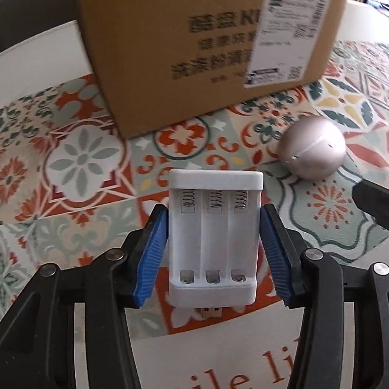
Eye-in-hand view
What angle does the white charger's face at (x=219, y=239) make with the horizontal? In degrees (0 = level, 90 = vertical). 23°
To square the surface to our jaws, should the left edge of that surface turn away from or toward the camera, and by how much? Turn it away from the camera by 2°
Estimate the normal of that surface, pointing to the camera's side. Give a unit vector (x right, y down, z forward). (-0.03, -0.07, -1.00)
